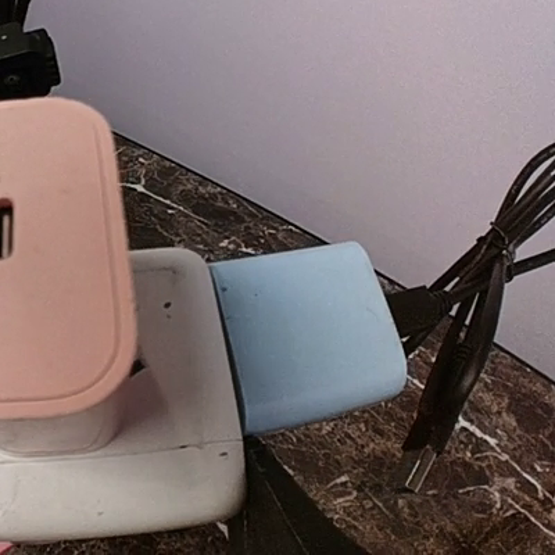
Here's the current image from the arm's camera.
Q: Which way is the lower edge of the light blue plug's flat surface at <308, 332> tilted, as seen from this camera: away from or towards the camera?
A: towards
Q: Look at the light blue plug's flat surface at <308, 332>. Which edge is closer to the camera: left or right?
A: left
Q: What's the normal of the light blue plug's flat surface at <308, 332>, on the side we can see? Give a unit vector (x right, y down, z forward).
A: [0.31, -0.48, -0.82]
